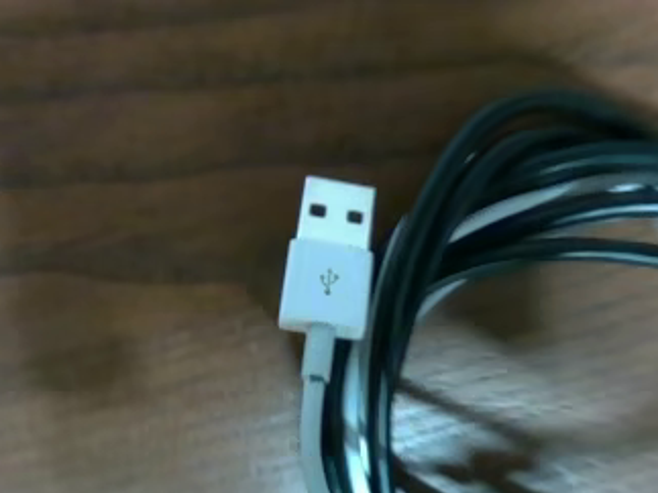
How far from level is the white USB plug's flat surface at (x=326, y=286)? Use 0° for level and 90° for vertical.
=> 20°
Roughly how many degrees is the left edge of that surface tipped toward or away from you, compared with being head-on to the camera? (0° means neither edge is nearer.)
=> Toward by 3°
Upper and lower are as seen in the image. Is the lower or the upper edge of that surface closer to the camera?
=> Lower
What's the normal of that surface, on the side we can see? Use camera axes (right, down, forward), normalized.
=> x=0.06, y=-0.27, z=-0.96
